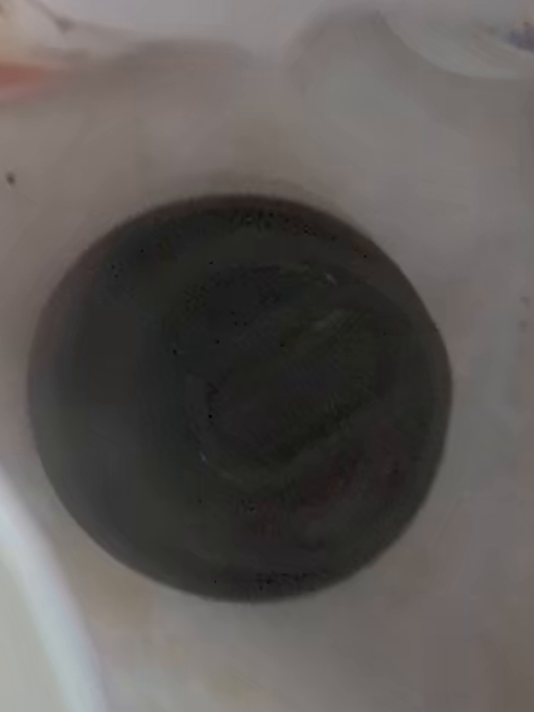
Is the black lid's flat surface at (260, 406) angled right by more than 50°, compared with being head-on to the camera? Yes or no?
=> no
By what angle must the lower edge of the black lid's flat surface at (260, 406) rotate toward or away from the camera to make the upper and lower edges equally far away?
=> turn it 3° toward the camera
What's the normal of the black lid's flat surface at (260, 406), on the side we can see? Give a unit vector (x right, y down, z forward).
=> (0.47, 0.01, -0.88)
